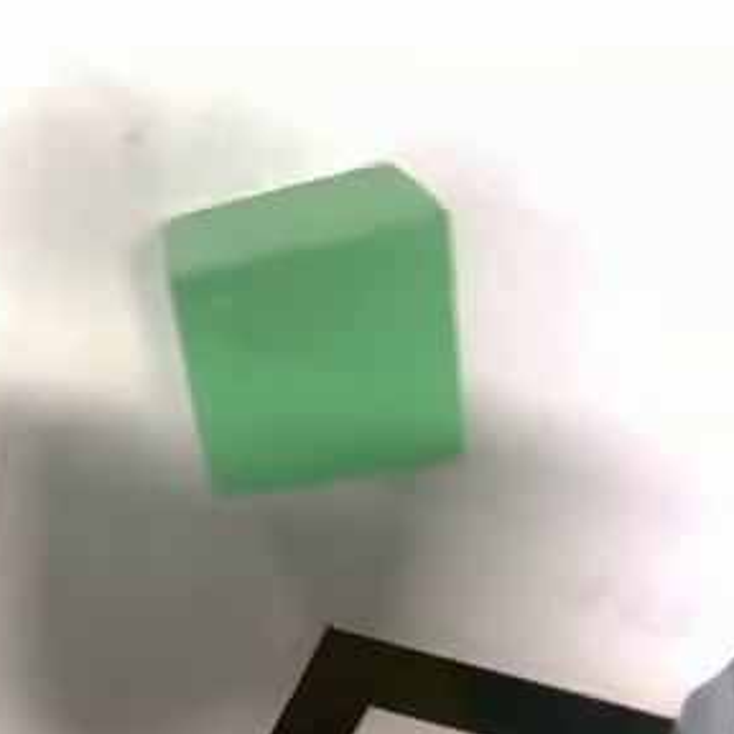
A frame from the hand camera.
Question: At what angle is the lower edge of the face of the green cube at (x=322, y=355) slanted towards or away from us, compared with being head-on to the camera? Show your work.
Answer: Normal (right, down, forward): [0.18, 0.36, -0.92]
Result: 20° away.

